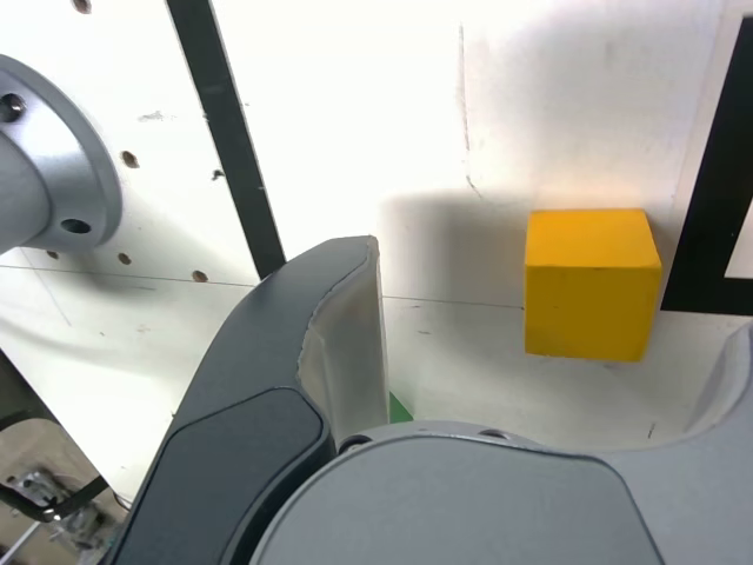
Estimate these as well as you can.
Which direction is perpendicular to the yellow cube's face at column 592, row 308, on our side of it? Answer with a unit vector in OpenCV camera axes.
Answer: [-0.32, 0.53, -0.79]
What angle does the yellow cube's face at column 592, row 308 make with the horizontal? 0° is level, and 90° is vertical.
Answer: 4°
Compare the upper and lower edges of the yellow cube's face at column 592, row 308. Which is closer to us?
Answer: Upper
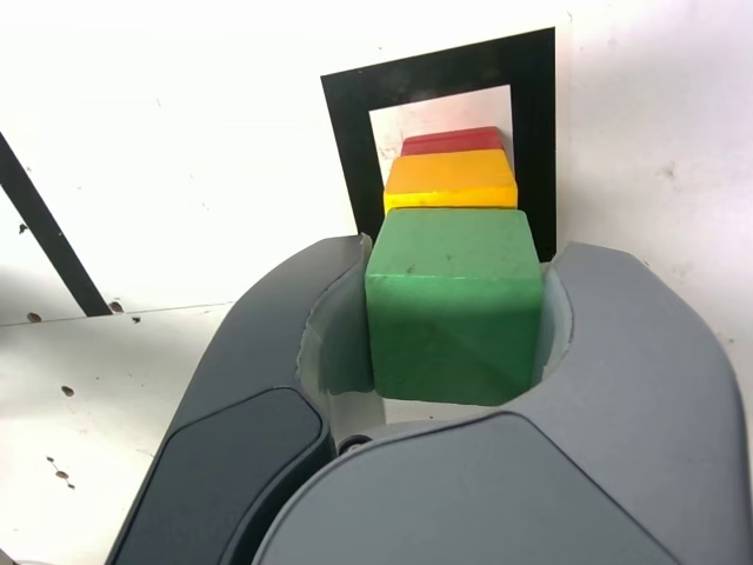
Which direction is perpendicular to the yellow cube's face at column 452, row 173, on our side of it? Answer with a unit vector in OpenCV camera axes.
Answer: [-0.12, -0.85, -0.52]
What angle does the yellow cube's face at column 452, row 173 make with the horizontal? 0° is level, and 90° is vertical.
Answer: 90°
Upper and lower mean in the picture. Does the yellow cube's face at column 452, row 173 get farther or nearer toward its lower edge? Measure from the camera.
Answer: Nearer
